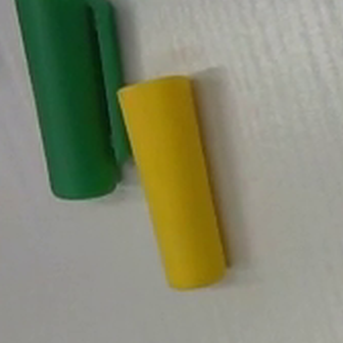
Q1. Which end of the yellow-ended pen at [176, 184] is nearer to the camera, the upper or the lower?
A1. The upper end

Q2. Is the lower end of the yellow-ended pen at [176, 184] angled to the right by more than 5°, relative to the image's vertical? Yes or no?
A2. Yes

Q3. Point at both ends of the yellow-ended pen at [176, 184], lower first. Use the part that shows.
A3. [201, 286] and [150, 78]

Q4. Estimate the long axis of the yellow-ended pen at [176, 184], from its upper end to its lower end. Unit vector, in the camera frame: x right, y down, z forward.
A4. [0.20, 0.96, 0.21]

